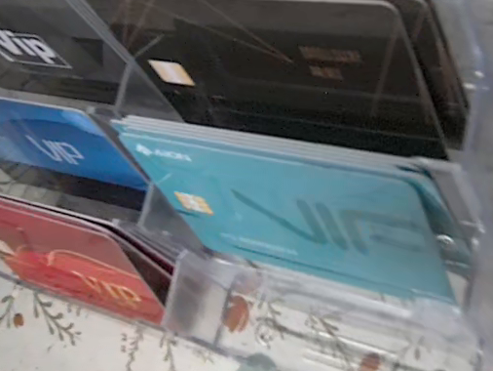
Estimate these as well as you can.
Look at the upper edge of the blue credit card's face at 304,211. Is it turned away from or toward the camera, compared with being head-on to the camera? toward the camera
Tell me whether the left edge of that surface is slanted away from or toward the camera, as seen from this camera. away from the camera
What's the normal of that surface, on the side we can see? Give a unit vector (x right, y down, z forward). (-0.46, 0.78, -0.41)
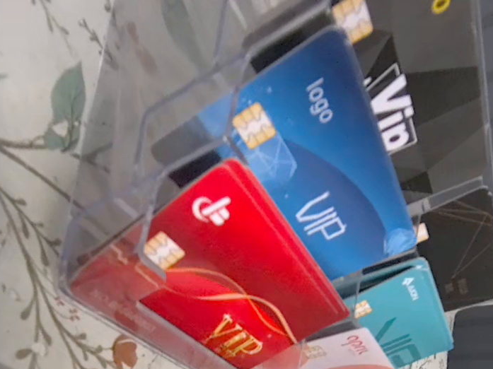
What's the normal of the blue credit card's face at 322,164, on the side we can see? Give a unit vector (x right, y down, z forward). (0.12, 0.71, -0.70)
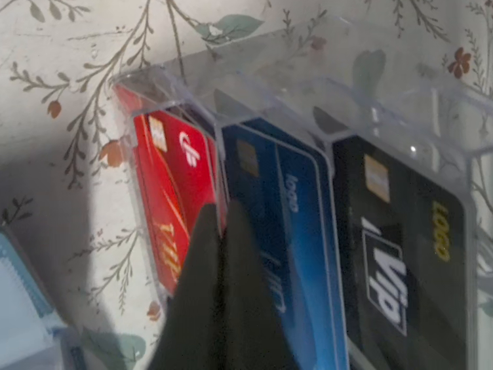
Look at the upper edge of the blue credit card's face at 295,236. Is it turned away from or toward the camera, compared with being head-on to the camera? toward the camera
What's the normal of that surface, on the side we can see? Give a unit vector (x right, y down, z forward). (-0.64, 0.52, -0.56)
